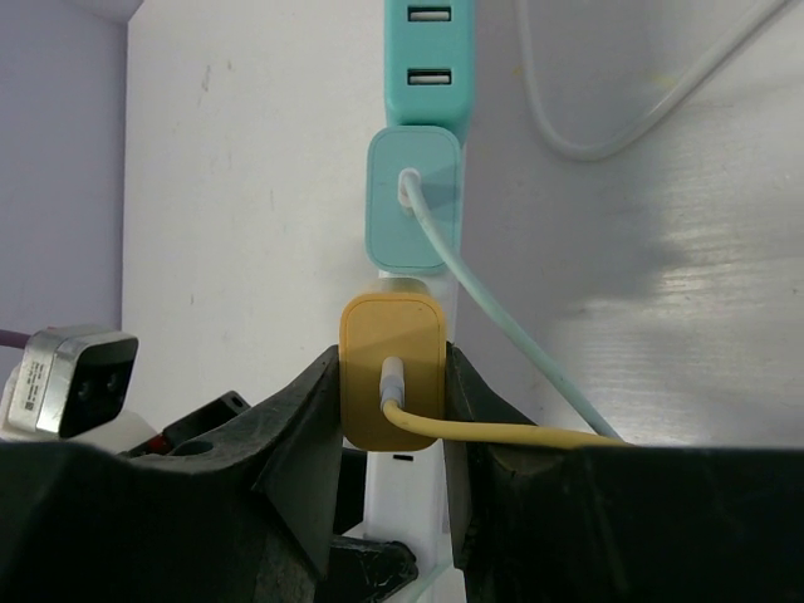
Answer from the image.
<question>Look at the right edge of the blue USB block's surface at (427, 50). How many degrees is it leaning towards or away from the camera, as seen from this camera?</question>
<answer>1 degree towards the camera.</answer>
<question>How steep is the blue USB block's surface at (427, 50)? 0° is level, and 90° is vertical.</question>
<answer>42 degrees.</answer>
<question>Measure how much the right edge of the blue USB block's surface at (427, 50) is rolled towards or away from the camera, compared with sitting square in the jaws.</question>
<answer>1 degree towards the camera.</answer>
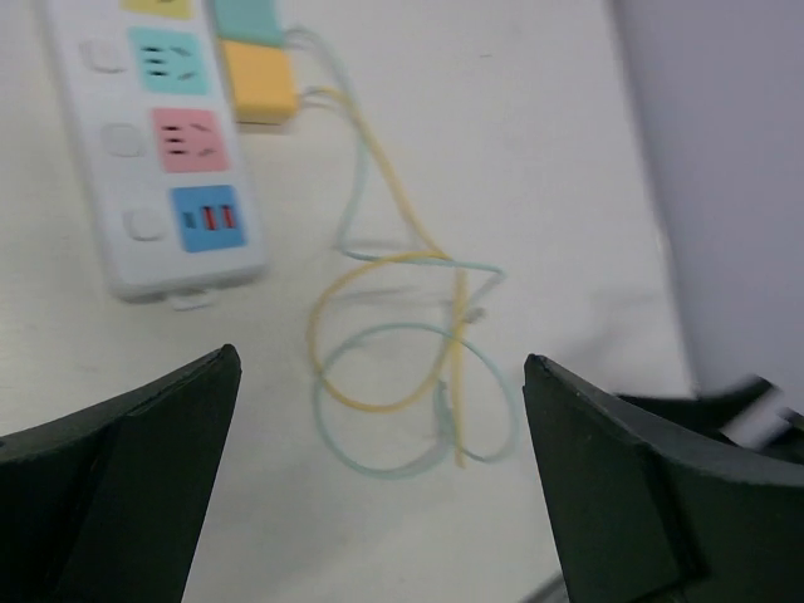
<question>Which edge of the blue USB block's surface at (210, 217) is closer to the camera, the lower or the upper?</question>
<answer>The lower edge.</answer>
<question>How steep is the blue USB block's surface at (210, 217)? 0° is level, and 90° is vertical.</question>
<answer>1 degree.</answer>
